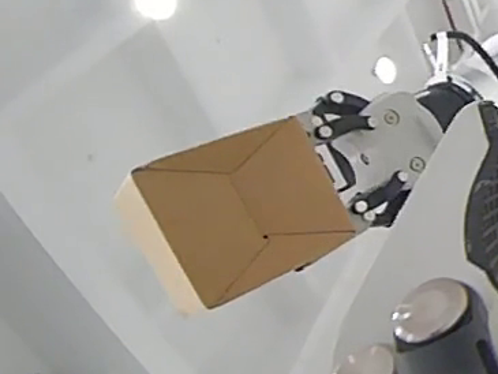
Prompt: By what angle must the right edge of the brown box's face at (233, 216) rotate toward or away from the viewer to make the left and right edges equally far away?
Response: turn it 10 deg toward the viewer

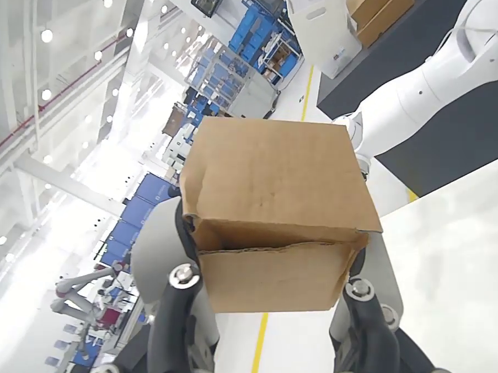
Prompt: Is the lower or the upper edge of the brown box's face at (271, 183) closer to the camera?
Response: lower

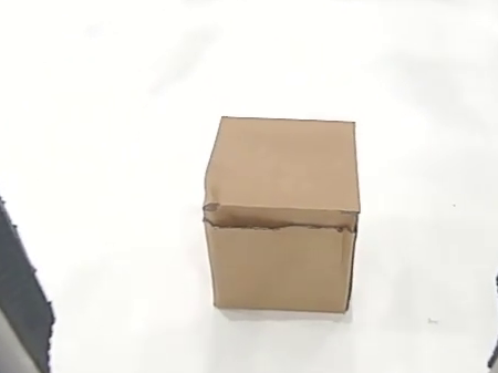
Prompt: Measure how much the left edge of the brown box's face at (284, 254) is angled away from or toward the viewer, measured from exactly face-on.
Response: 4 deg away

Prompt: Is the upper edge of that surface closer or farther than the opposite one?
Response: closer

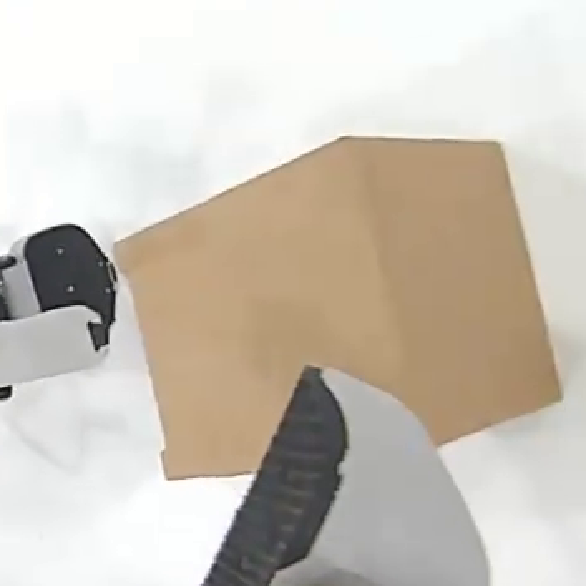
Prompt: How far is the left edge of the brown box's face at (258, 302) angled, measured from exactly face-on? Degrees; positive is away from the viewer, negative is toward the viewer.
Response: 31

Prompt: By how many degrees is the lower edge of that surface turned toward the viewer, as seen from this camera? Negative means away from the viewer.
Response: -3

